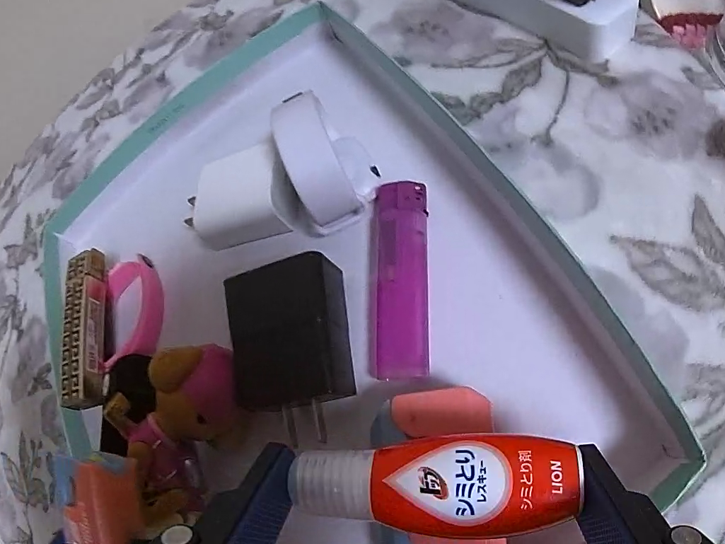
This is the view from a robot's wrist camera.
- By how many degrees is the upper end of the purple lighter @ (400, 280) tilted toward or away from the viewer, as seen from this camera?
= away by 21 deg
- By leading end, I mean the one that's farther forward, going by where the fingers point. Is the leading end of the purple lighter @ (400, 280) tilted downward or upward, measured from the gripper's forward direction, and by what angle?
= up by 62 deg
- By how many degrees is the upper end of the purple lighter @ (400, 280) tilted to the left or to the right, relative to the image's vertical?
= left by 1 deg
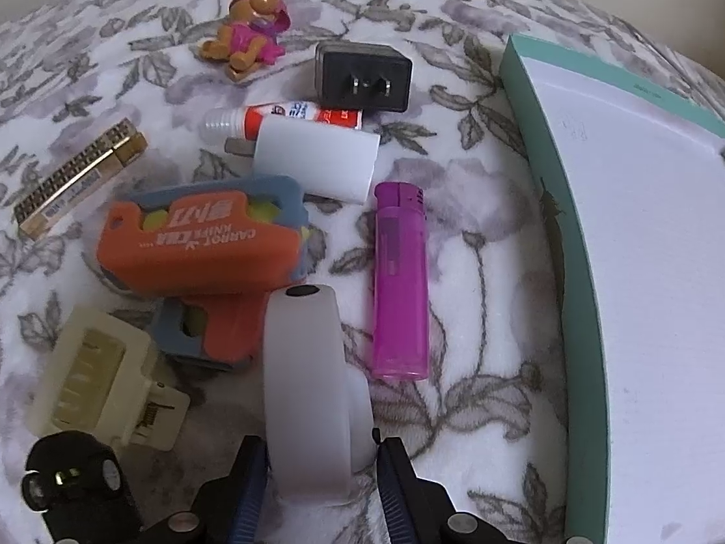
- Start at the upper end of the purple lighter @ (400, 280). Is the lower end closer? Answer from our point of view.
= yes
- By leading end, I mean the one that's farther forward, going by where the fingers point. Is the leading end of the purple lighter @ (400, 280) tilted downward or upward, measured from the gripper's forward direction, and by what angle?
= up by 60 deg
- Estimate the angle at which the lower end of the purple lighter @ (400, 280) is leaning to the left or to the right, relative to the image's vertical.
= 0 deg
